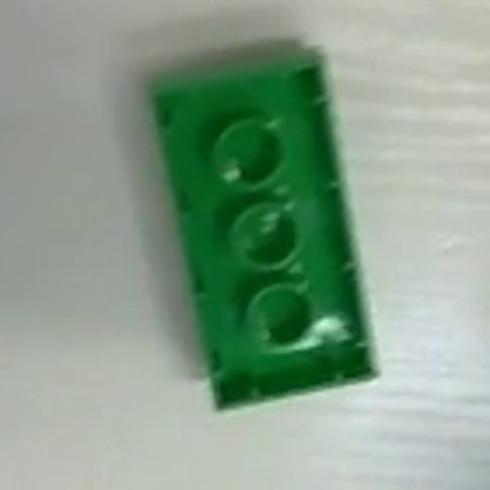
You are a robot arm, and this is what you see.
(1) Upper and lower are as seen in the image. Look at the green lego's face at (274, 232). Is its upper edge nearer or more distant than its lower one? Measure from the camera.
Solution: Nearer.
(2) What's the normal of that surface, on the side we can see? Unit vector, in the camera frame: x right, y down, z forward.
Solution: (0.12, 0.35, -0.93)
